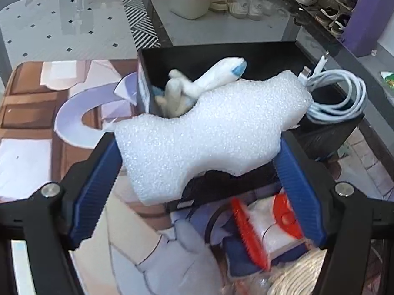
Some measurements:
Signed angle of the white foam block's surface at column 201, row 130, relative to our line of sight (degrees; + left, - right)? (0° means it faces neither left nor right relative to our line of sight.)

-8

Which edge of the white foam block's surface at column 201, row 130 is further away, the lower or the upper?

upper

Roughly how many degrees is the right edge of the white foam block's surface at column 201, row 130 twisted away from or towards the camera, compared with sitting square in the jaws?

7° away

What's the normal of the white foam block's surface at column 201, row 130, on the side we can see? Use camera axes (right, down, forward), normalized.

[0.12, -0.24, -0.96]

